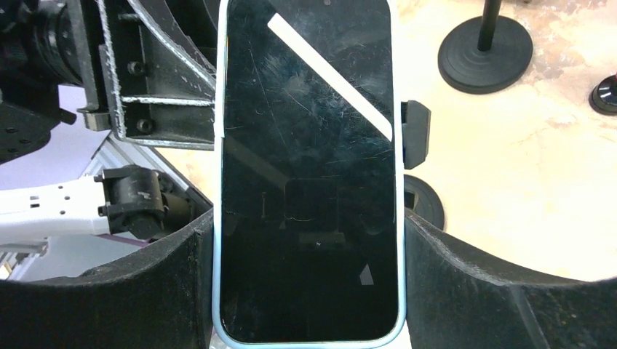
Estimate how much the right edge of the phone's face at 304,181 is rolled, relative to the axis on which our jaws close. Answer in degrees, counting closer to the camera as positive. 0
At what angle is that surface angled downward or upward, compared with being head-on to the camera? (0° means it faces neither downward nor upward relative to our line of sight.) Up by 4°.
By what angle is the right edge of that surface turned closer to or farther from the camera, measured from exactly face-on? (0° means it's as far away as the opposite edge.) Closer by 2°.
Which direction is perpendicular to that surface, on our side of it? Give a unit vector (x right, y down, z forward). (-0.02, -0.08, -1.00)
